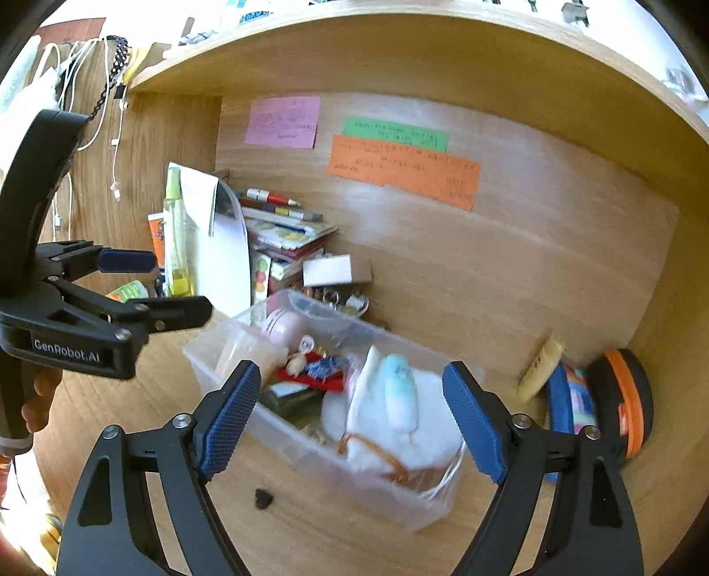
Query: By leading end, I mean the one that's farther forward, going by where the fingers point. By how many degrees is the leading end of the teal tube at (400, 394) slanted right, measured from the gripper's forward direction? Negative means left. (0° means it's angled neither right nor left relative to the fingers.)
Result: -2
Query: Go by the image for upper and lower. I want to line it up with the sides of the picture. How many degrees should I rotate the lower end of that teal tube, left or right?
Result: Turn it left by 10 degrees
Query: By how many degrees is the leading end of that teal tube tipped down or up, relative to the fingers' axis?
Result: Up by 21 degrees
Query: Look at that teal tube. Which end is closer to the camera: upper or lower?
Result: Lower
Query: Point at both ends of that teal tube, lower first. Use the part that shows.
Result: (406, 434) and (392, 353)
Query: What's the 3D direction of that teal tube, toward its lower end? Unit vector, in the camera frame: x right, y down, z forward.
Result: (0.04, 0.56, -0.82)
